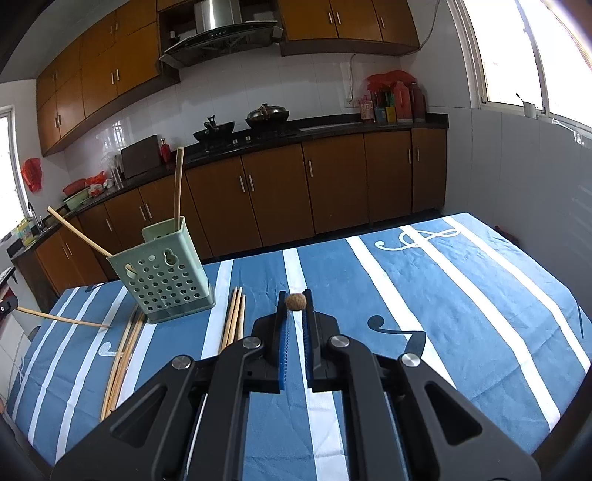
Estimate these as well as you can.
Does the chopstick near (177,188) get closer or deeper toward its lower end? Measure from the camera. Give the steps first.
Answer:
Ends: lower (177,230); upper (180,146)
Axis, upper to lower (right, down, forward): (-0.34, 0.68, 0.65)
Result: Deeper.
